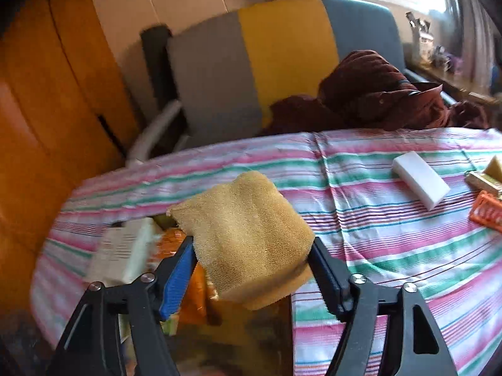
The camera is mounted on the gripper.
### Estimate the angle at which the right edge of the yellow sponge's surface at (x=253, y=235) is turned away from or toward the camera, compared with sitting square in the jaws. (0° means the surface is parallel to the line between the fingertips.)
4° toward

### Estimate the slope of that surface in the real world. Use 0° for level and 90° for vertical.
11°

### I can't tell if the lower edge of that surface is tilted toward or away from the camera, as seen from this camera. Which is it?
Toward

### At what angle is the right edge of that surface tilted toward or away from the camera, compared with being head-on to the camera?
4° toward

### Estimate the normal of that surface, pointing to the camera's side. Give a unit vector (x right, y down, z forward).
(-0.08, -0.64, -0.77)

